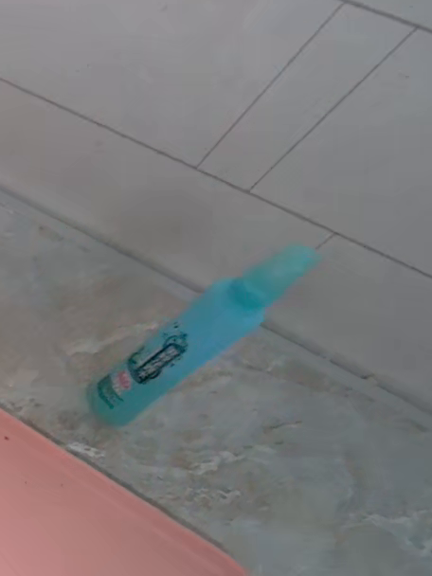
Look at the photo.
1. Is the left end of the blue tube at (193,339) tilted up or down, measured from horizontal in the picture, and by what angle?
down by 38°
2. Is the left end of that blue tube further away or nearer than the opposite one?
further away
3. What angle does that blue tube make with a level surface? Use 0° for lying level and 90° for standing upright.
86°
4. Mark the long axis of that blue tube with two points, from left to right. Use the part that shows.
(97,416) and (309,247)
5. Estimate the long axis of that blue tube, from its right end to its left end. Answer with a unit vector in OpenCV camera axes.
(-0.54, 0.58, 0.61)
